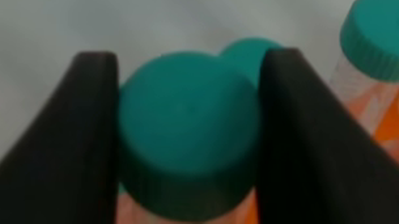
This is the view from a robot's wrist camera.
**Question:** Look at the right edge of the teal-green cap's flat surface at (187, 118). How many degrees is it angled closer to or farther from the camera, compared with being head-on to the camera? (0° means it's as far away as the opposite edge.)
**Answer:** farther from the camera by 4°

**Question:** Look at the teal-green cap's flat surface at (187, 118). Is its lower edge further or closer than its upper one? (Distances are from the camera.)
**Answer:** closer

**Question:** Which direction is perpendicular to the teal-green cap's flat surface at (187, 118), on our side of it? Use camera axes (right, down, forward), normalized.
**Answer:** [0.07, -0.64, -0.76]

